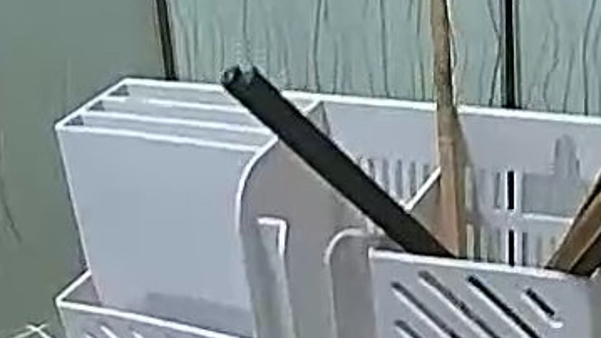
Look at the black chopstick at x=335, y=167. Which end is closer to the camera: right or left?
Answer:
The left end
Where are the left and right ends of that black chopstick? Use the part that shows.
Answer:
x=228, y=69 and x=443, y=265
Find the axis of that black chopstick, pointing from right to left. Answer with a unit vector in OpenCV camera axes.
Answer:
x=-0.67, y=-0.59, z=-0.45
